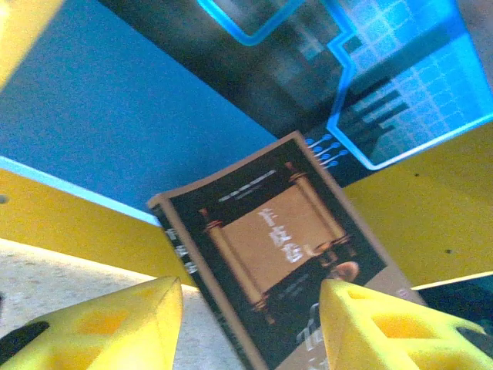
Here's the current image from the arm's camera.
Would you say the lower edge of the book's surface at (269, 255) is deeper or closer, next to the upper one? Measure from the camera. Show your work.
Normal (right, down, forward): (0.19, -0.35, -0.92)
Result: closer
